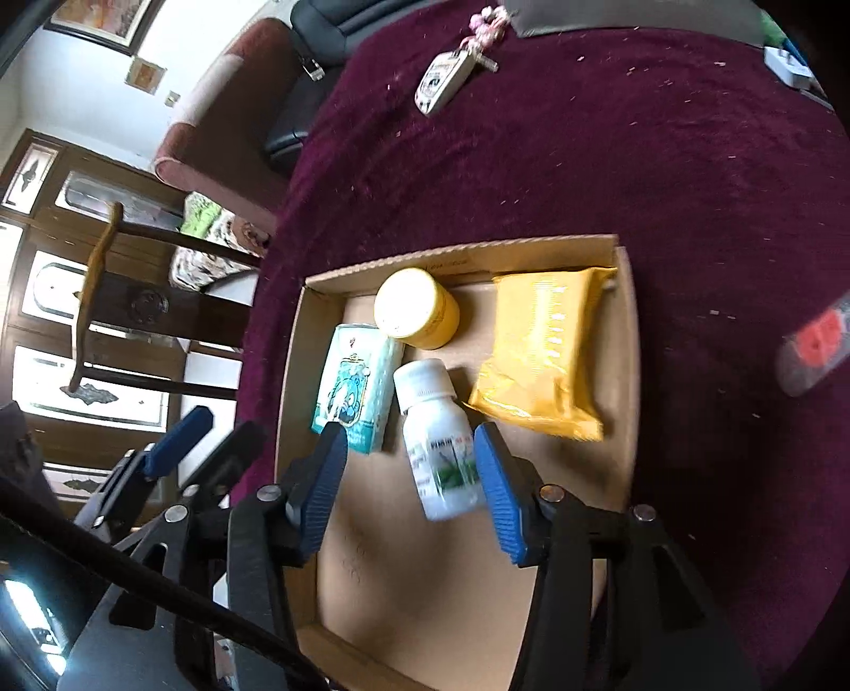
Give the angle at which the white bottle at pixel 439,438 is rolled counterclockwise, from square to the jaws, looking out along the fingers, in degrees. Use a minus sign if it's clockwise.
18
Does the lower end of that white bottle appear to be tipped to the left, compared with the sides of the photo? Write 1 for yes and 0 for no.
0
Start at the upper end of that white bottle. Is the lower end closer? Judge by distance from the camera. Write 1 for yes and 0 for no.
1
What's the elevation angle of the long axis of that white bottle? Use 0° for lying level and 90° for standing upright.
8°.
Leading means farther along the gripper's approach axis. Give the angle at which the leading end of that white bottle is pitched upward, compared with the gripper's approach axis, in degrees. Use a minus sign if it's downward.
45
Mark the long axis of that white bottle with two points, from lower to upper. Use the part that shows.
459,515 and 418,360
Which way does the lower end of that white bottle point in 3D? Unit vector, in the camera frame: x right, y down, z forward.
x=0.24, y=0.83, z=-0.50
